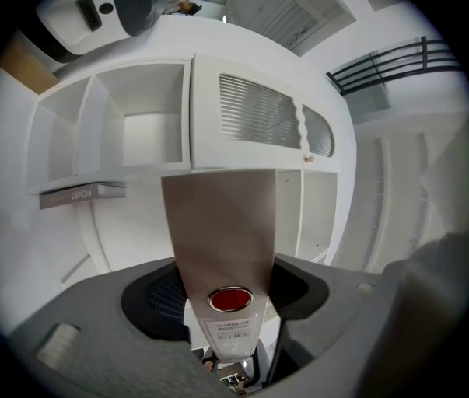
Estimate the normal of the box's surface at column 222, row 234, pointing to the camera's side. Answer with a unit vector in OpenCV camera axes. (0.12, 0.13, -0.98)
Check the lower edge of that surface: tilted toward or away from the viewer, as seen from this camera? Away from the viewer.
